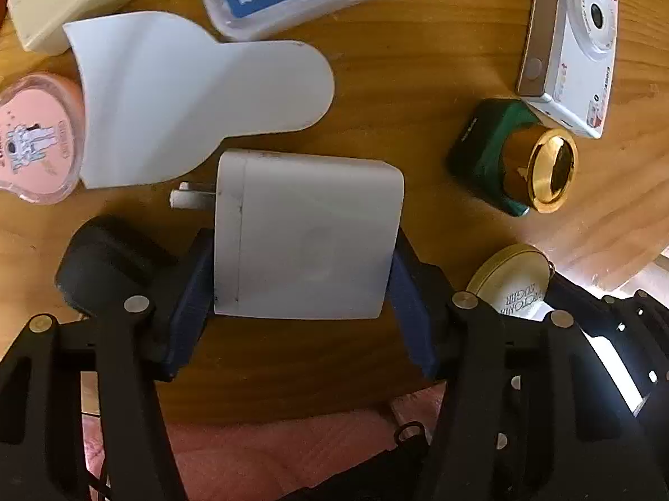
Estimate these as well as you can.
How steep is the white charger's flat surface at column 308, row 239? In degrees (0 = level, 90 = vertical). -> 10°
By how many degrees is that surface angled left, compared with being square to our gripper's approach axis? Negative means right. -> -3
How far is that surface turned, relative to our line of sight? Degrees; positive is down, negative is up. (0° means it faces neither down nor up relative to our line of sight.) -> 15
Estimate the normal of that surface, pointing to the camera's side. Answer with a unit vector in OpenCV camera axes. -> (0.18, 0.29, -0.94)
